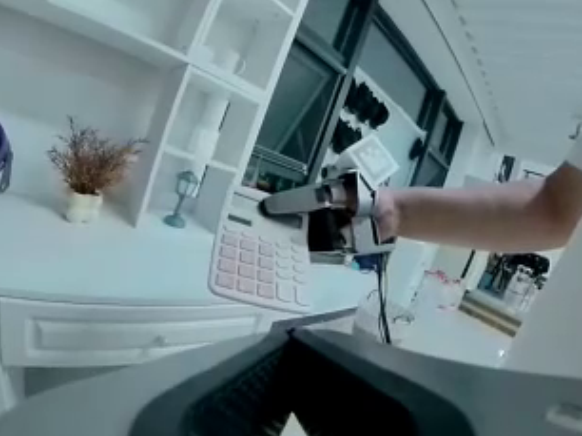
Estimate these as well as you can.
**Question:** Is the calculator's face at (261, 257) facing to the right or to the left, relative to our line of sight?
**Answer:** to the right

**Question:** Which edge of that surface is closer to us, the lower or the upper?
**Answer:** the lower edge

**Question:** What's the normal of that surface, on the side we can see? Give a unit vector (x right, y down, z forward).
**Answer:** [0.47, -0.60, -0.65]

